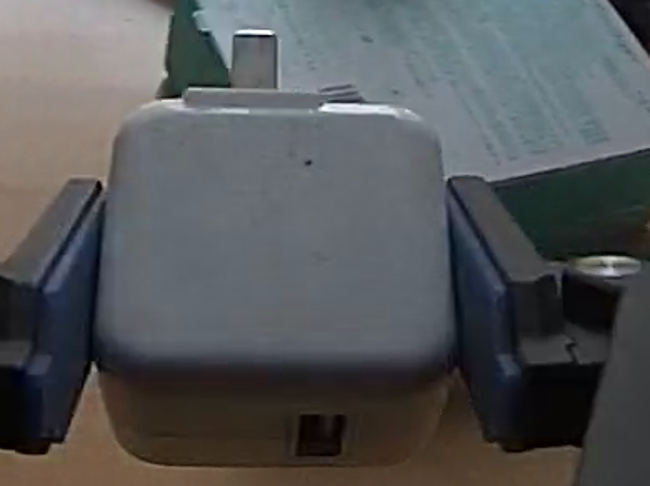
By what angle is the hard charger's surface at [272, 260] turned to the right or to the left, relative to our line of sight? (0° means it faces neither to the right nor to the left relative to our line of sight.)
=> Right by 2 degrees
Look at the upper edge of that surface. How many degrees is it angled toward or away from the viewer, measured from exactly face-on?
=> Away by 33 degrees
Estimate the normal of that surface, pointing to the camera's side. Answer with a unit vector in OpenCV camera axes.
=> (0.06, -0.56, -0.83)
